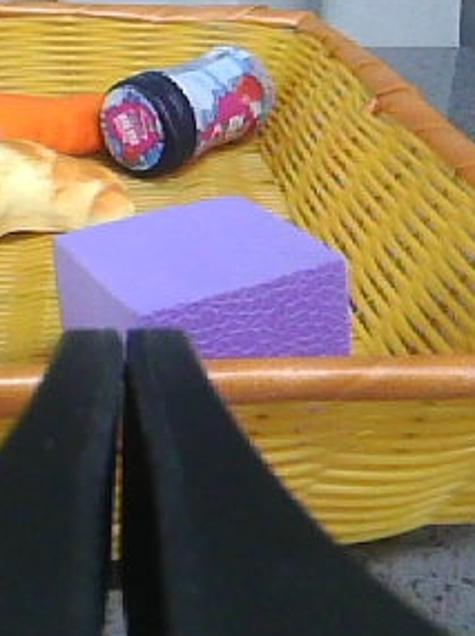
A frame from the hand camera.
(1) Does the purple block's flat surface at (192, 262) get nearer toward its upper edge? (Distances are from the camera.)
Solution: no
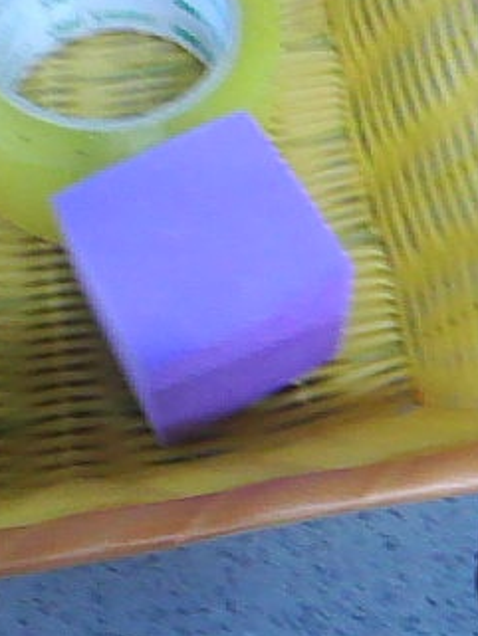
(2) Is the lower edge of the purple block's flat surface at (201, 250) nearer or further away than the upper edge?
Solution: nearer
